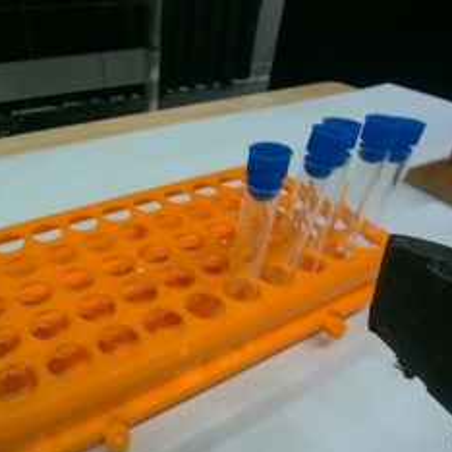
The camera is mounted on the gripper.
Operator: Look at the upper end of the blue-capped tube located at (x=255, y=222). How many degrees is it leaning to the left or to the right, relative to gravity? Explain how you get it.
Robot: Ends: upper (x=273, y=142); lower (x=238, y=299)
Axis, lower to upper (right, down, forward): x=0.12, y=-0.75, z=-0.65
Up: x=0.14, y=-0.82, z=-0.55
Result: 0°
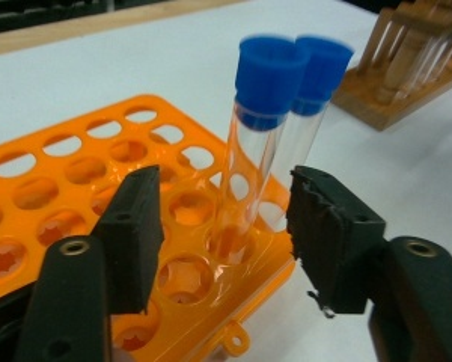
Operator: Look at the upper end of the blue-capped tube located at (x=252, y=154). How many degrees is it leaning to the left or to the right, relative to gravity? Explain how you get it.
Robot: Ends: upper (x=278, y=37); lower (x=227, y=262)
Axis, lower to upper (right, down, forward): x=0.12, y=-0.70, z=-0.71
Up: x=0.15, y=-0.69, z=-0.71
Result: left by 2°
